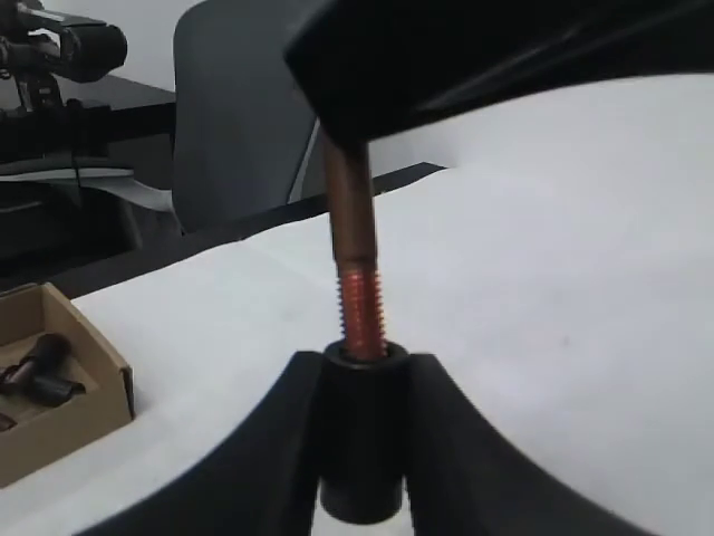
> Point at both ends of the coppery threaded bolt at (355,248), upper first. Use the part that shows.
(342,137) and (367,360)
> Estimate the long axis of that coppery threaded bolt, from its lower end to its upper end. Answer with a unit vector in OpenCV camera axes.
[-0.11, -0.99, -0.07]
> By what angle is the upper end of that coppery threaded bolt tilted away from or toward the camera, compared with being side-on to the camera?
2° toward the camera.
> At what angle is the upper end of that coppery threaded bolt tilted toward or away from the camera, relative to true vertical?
24° away from the camera.
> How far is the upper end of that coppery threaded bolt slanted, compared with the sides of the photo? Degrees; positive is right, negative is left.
-6
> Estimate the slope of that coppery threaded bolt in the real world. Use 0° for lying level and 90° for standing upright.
66°.
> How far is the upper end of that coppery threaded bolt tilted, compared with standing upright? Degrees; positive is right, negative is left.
-6
